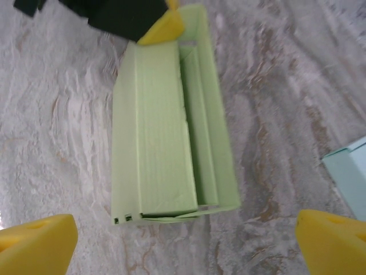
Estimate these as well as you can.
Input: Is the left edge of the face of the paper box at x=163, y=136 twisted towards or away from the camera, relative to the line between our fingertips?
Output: Towards the camera
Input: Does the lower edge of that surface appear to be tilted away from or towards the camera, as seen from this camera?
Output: Towards the camera
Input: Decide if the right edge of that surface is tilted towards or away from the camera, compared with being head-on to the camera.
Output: Away from the camera
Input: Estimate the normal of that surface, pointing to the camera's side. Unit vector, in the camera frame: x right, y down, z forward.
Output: (0.33, -0.36, -0.87)
